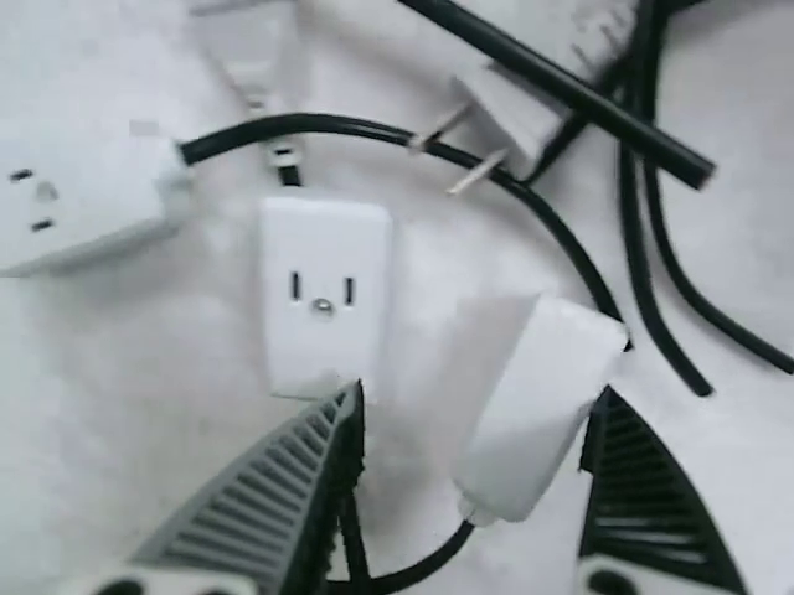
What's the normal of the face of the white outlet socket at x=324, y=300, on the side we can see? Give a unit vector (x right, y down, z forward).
x=-0.09, y=0.28, z=-0.96
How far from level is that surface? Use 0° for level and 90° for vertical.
4°
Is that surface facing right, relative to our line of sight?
no
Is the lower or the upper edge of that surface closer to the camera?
upper
